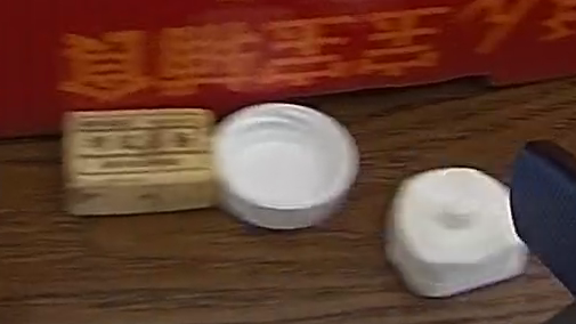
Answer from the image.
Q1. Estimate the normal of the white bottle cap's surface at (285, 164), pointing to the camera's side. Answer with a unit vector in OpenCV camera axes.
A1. x=0.11, y=-0.62, z=-0.78

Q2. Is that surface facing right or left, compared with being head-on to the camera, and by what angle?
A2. 8° right.

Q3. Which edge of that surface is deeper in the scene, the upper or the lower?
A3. Upper.

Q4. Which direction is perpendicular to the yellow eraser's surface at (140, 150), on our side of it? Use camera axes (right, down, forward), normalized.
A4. x=0.11, y=-0.62, z=-0.78

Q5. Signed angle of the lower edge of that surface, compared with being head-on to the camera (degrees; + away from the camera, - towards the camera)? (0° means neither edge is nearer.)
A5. -39

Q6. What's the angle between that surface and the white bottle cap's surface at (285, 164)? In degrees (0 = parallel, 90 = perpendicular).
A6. 0°.

